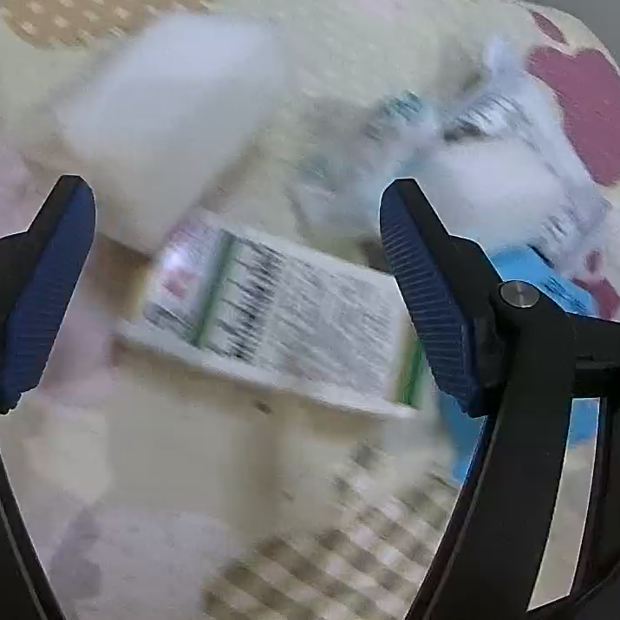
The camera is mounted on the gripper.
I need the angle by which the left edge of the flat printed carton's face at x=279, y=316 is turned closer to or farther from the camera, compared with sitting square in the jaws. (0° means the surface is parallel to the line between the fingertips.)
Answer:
14 degrees closer
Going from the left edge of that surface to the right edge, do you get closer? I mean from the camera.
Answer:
no
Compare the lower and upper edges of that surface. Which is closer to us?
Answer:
lower
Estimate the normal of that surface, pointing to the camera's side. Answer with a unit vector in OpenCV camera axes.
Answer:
(0.37, -0.16, -0.91)
